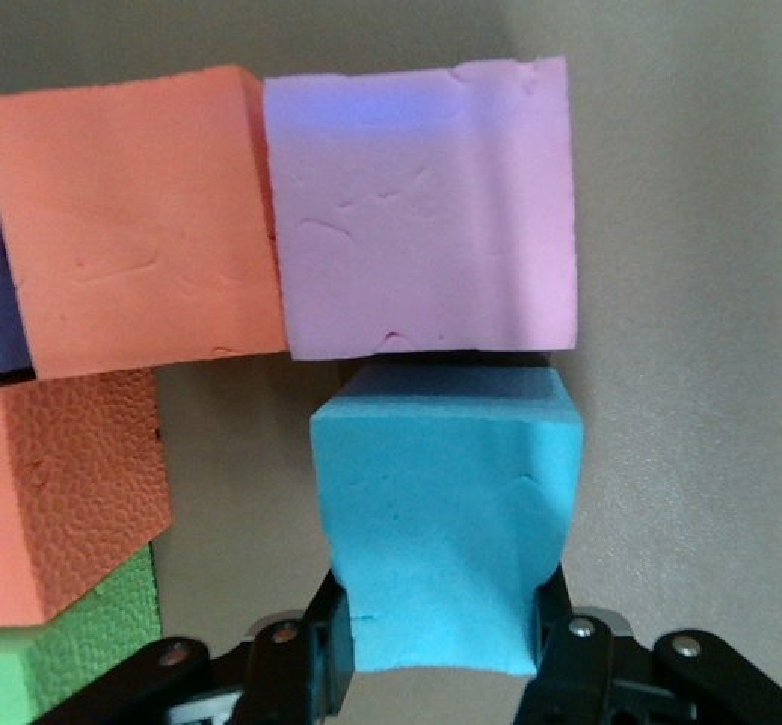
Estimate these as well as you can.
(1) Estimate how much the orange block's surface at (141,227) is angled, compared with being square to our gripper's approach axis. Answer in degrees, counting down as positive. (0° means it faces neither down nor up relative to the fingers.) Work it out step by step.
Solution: Normal (right, down, forward): (-0.21, 0.14, -0.97)
Fingers: (0.15, -0.11, 0.98)
Result: 2
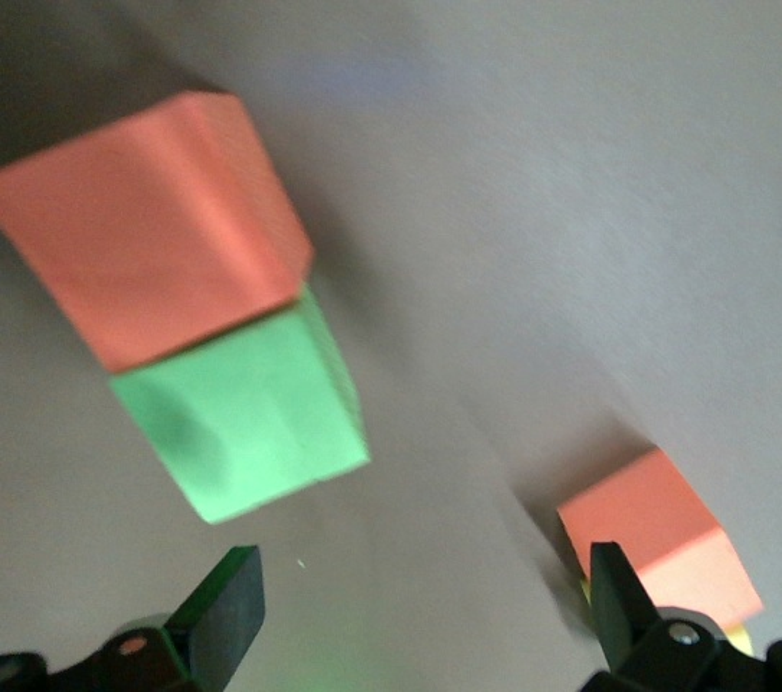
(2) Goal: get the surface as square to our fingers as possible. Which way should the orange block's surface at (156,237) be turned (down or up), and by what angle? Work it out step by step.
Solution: Normal (right, down, forward): (0.12, 0.36, -0.93)
Fingers: (0.12, -0.11, 0.99)
Result: turn it 15° up
